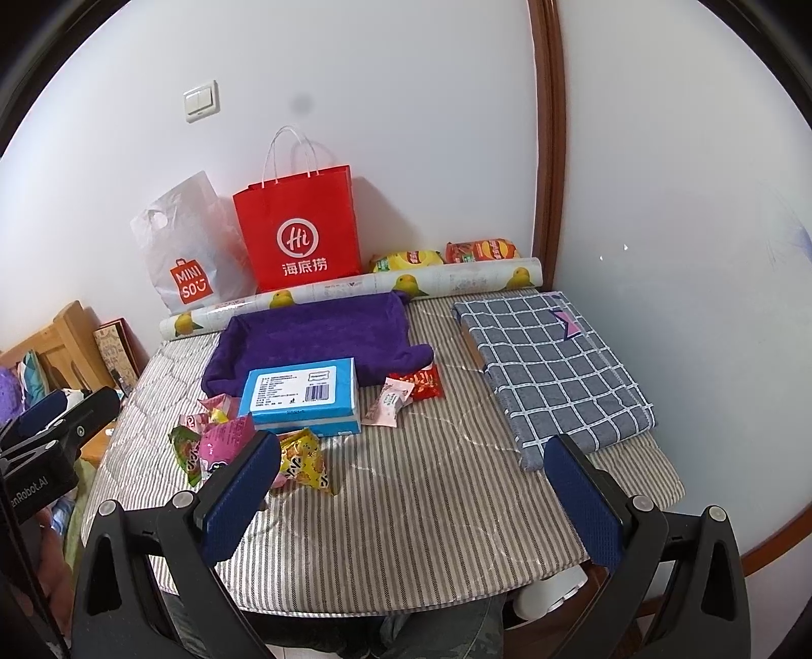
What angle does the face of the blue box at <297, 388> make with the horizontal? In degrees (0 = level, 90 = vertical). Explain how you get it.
Normal (right, down, forward): (-0.06, -0.78, -0.62)
Up: (-0.06, -0.81, -0.59)
Result: 2 deg.

